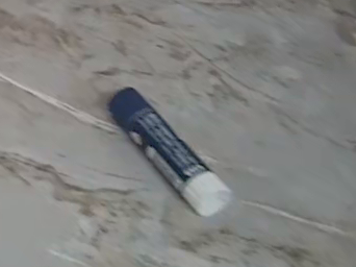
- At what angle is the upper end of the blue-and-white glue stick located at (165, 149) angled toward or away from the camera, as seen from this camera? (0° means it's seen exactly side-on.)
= Away from the camera by 28°.
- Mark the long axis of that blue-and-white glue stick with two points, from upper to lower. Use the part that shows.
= (115, 93) and (220, 210)
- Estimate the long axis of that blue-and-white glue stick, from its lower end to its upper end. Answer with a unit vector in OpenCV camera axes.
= (-0.59, -0.66, 0.47)
